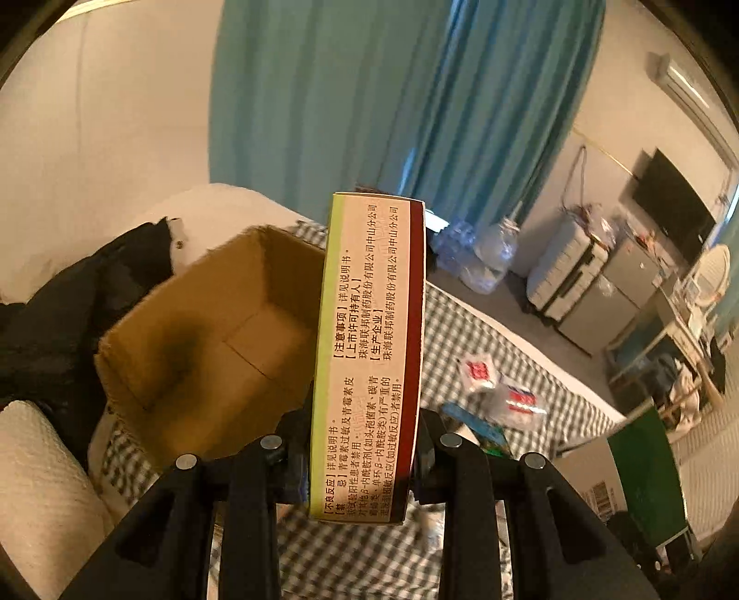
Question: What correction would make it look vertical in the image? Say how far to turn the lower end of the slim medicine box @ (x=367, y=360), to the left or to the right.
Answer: Turn it 4° right

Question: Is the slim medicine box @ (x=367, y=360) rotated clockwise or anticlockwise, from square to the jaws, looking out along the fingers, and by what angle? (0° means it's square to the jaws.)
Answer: 4° clockwise

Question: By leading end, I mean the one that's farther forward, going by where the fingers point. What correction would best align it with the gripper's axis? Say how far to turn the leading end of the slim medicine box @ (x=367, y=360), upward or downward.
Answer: Turn it 65° down

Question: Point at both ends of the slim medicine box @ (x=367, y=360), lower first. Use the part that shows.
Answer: (x=355, y=525) and (x=376, y=193)

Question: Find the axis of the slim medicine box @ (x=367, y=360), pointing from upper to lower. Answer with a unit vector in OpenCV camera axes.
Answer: (-0.06, 0.97, -0.23)

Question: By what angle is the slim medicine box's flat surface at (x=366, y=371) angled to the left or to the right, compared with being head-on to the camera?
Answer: 2° right

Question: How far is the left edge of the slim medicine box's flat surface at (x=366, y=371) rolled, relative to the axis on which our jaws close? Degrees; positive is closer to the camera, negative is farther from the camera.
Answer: 0

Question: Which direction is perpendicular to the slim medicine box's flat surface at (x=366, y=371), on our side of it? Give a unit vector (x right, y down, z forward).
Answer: (0.05, -0.22, -0.97)

